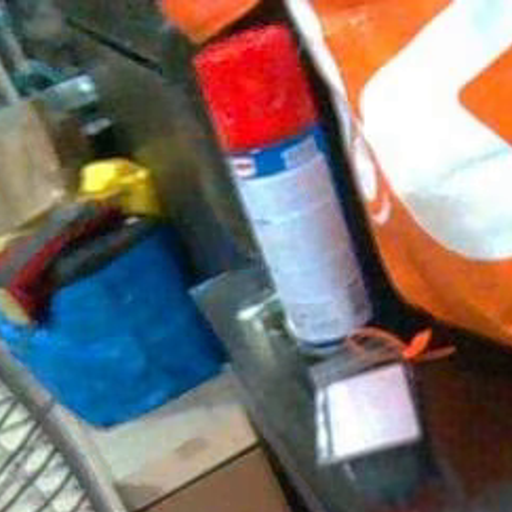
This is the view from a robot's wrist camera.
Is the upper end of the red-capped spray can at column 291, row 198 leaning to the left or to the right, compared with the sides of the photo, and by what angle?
To the left by 18°.
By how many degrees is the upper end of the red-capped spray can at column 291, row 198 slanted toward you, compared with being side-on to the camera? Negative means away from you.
24
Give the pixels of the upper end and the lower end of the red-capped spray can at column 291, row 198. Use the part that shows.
column 237, row 33 and column 339, row 345
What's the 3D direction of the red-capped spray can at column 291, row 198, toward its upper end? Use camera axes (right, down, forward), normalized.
(-0.31, -0.84, -0.44)
